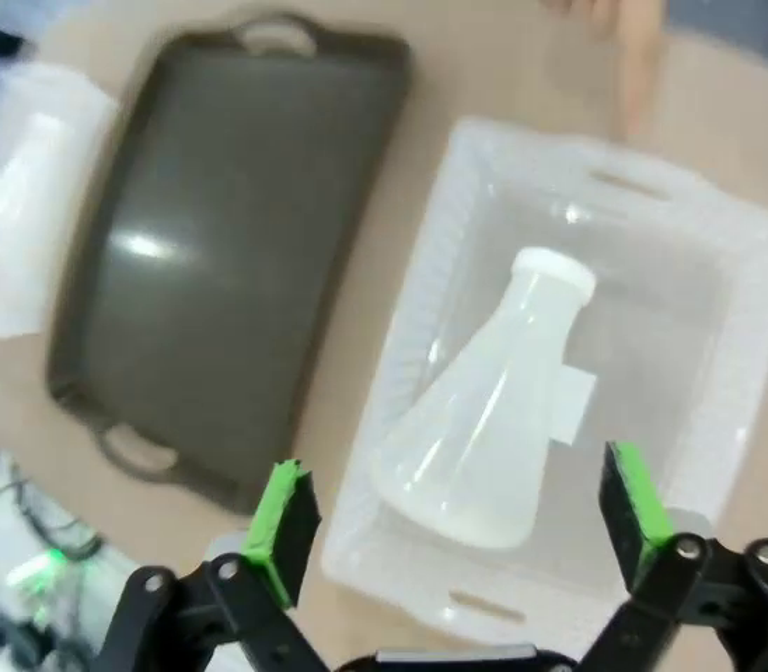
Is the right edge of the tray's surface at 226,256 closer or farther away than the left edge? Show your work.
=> Normal (right, down, forward): x=-0.29, y=-0.04, z=-0.96
Result: Closer.
